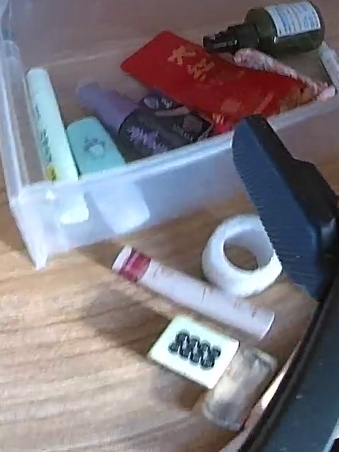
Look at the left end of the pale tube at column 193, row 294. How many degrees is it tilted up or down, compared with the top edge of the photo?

26 deg up

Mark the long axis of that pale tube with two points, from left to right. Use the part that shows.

column 118, row 255 and column 270, row 328

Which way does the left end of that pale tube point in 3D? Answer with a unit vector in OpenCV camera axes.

(-0.87, -0.48, 0.08)

